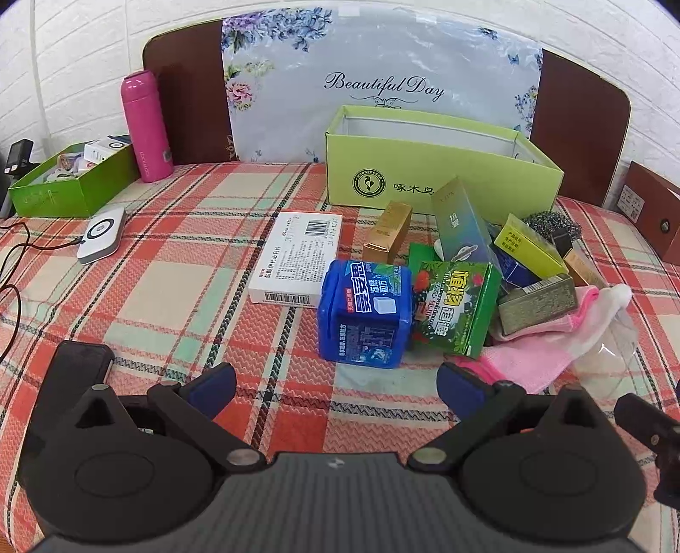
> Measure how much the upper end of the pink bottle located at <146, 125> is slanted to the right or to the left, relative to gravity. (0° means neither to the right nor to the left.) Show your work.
Ends: upper <135, 72>; lower <161, 178>
Axis, lower to upper (right, down, forward): [0.01, -0.71, -0.70]
Up: [0.03, -0.73, -0.68]
Result: left by 2 degrees
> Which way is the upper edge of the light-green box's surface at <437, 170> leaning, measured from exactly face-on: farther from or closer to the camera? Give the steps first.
Normal (right, down, forward): [-0.12, 0.70, -0.71]
Result: closer
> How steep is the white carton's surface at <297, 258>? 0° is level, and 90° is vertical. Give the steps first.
Normal (right, down, forward): [0.02, -0.70, -0.71]
Up: [0.03, -0.73, -0.68]
Result: 3 degrees
